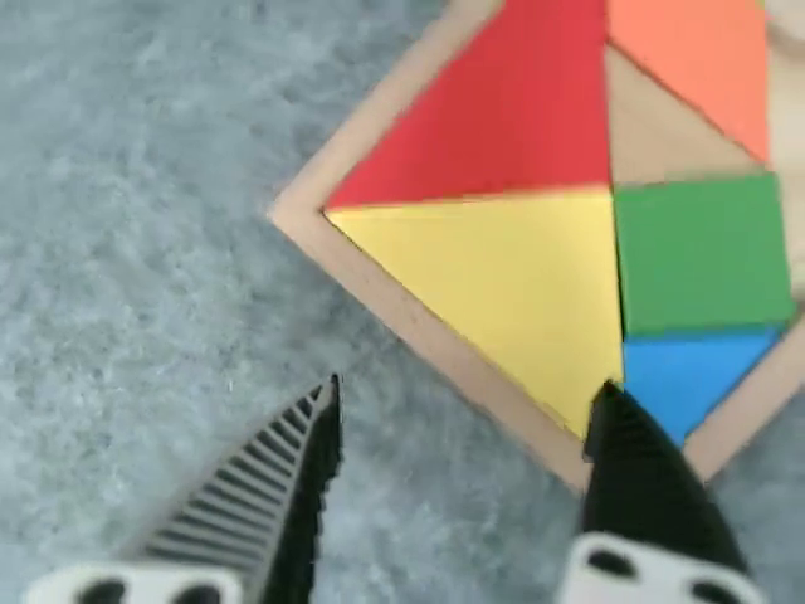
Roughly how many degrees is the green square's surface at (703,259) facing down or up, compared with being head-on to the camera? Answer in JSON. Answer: {"direction": "none", "degrees": 0}
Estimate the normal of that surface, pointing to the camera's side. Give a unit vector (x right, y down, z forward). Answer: x=-0.14, y=0.07, z=-0.99
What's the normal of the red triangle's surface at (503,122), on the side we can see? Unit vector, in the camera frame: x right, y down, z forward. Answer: x=-0.15, y=0.07, z=-0.99
